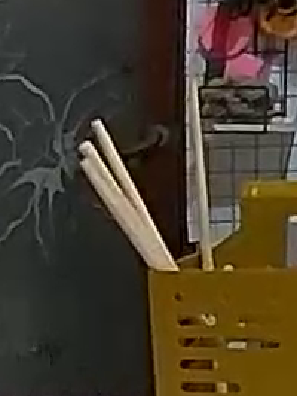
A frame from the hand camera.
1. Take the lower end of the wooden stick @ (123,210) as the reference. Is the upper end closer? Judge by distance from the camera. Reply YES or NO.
YES
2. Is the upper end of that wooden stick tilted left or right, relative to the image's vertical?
left
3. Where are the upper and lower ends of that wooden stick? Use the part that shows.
(78,147) and (169,274)
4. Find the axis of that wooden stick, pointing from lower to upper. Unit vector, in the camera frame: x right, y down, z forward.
x=-0.55, y=-0.77, z=-0.32
